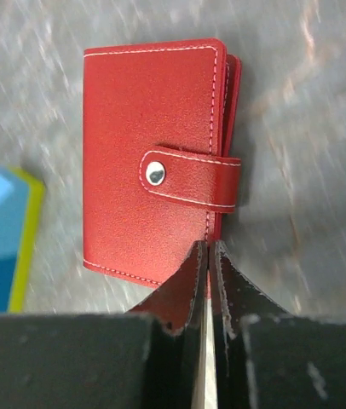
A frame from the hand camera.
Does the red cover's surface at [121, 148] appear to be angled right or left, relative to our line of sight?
Left.
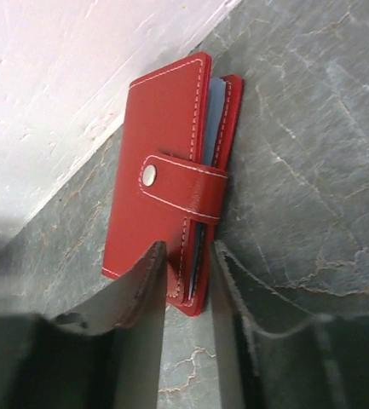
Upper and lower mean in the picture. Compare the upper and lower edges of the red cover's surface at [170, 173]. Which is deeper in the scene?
Upper.
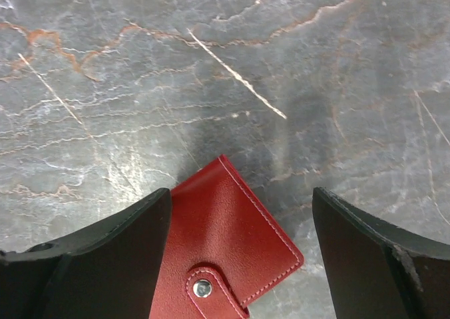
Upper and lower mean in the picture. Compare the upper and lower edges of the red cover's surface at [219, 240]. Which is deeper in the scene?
Lower.
